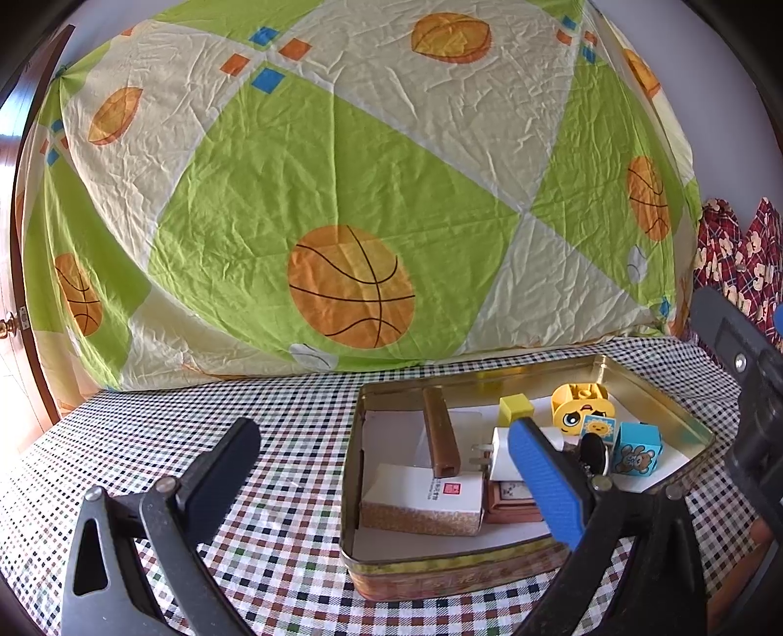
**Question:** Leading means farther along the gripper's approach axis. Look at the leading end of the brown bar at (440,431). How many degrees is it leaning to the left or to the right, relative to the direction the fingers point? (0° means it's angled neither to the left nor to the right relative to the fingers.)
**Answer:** Right by 4°.

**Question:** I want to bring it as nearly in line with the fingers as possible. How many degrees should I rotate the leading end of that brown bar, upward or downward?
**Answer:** Turn it down by 4°.

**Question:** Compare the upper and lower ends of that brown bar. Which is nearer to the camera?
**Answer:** Lower.

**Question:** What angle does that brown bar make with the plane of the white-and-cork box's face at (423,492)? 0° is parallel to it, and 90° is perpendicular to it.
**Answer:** 3°.

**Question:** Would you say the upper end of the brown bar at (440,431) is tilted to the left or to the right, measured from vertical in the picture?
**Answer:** Left.

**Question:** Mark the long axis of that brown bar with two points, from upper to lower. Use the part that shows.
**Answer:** (432,386) and (448,477)

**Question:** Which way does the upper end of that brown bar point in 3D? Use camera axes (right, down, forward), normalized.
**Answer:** (0.02, -0.28, 0.96)

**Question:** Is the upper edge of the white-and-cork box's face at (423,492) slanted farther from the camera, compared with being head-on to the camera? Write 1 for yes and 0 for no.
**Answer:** 1

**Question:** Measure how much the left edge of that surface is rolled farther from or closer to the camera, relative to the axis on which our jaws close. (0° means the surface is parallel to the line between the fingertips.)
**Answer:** Farther by 5°.

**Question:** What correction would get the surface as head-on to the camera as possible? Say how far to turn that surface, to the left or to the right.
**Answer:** Turn it right by 1°.

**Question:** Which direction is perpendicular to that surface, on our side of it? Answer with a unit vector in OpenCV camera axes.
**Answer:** (-0.08, -0.97, -0.23)

